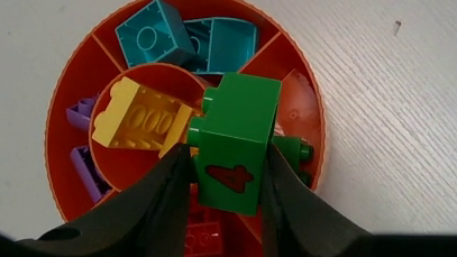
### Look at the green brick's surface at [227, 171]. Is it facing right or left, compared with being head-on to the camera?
left

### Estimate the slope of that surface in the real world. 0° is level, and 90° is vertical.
39 deg

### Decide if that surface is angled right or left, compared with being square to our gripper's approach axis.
left

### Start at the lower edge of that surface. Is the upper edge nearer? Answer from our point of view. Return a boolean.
true

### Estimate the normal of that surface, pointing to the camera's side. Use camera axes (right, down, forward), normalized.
[-0.23, 0.57, -0.79]

